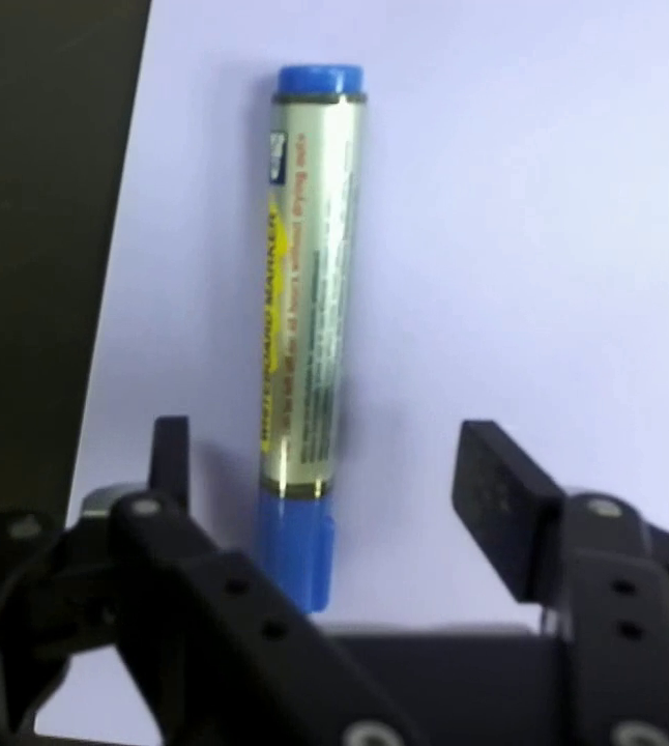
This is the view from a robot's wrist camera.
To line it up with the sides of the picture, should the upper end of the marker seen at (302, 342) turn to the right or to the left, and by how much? turn it 3 degrees left
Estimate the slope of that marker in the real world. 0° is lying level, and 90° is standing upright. 2 degrees
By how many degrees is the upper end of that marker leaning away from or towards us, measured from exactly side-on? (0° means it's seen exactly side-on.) 18 degrees towards
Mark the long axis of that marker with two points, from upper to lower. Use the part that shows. (318, 65) and (287, 609)
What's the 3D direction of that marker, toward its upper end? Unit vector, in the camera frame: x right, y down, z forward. [0.07, -0.95, -0.31]
